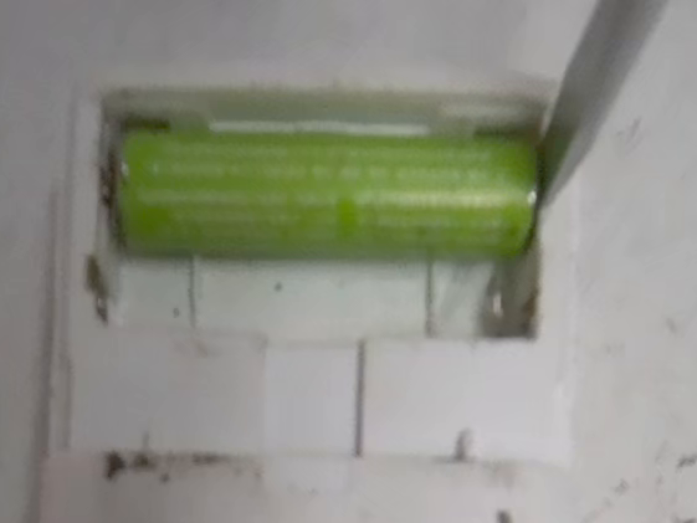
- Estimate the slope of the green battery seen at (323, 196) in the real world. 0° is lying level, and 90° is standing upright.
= 10°.
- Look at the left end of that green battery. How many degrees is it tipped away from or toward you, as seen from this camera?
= Away by 5°.
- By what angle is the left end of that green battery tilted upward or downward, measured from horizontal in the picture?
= 0°.
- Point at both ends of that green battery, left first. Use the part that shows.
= (112, 195) and (537, 197)
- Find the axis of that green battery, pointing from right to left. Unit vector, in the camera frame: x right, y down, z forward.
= [-1.00, -0.03, 0.05]
